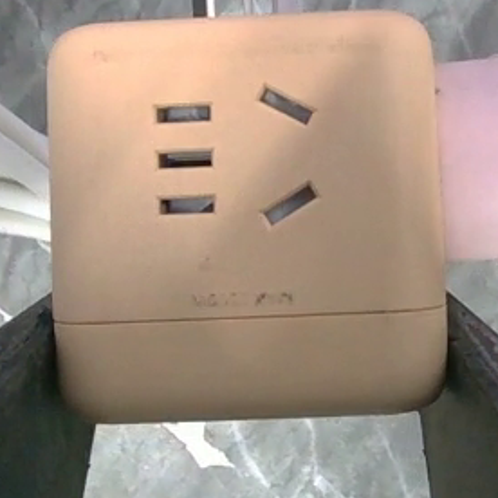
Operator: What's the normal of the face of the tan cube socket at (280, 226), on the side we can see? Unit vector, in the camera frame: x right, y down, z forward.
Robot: [-0.04, -0.03, -1.00]
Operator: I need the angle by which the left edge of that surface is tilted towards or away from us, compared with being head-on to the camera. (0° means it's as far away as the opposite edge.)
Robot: 0°
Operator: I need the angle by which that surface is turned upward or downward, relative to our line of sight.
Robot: 3° upward
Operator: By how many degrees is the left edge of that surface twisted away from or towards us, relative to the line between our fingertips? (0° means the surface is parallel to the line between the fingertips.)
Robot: 1° towards us
